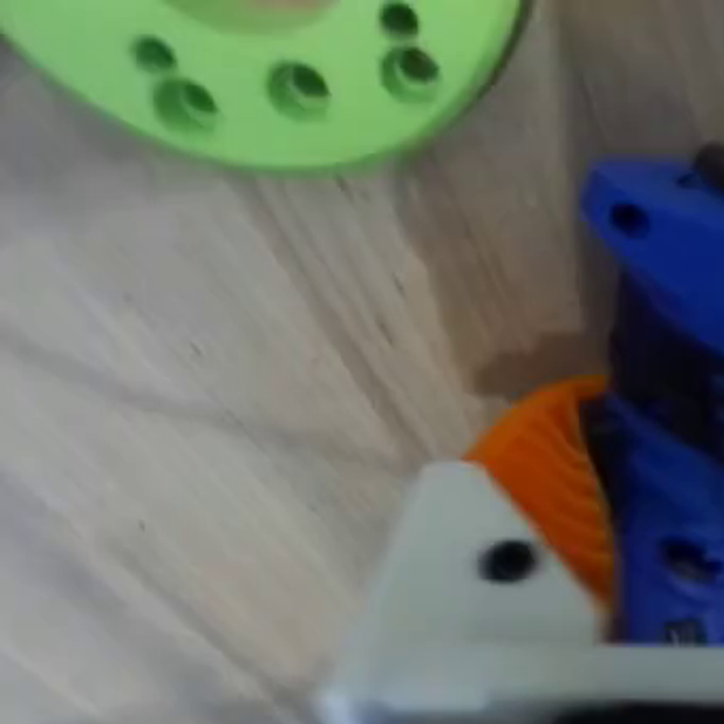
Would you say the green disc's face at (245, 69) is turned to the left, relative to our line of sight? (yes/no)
Yes
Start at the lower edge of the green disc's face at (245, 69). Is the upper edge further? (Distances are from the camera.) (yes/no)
No
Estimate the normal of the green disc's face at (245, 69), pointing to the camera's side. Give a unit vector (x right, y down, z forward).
[-0.22, 0.57, -0.79]
